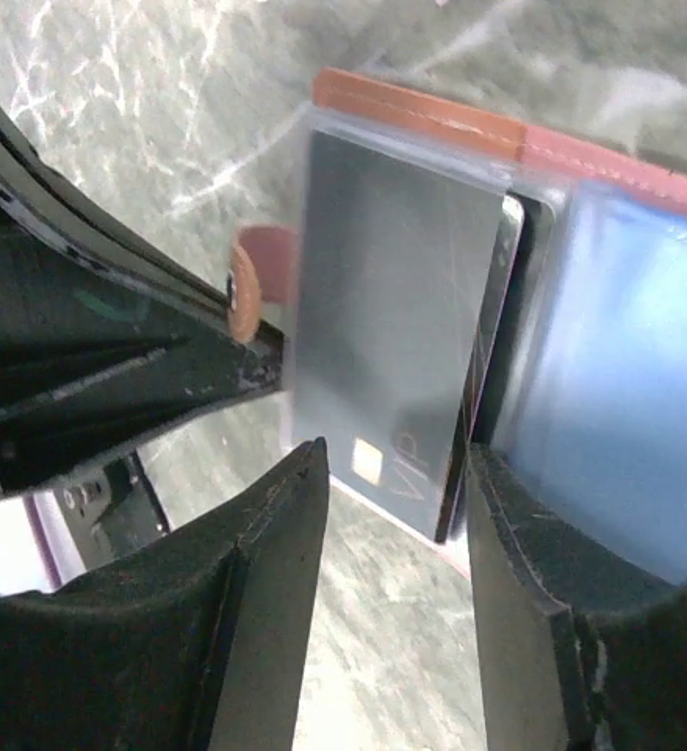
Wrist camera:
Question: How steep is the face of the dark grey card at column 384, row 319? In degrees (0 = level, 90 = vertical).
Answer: 2°

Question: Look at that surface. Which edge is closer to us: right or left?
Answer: The right edge

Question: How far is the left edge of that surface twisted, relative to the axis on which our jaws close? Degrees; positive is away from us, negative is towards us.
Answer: 42

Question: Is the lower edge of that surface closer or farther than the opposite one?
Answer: Farther

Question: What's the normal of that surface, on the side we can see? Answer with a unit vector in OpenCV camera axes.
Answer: (-0.75, 0.23, -0.63)

